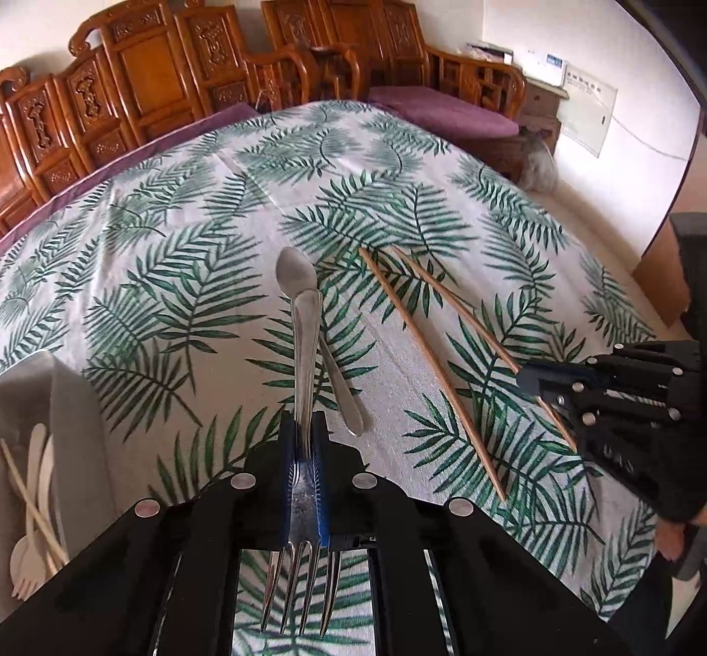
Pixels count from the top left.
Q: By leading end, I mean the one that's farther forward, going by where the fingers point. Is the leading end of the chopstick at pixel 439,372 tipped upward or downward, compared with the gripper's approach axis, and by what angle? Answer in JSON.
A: {"direction": "up", "degrees": 41}
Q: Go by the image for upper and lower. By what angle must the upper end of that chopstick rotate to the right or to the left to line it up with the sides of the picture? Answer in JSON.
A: {"turn": "right", "degrees": 30}
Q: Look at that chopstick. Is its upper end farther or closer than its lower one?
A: Farther.
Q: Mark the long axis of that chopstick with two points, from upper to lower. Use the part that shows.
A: 359,248 and 504,503
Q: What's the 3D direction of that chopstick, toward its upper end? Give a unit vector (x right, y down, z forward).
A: (-0.40, -0.76, 0.50)
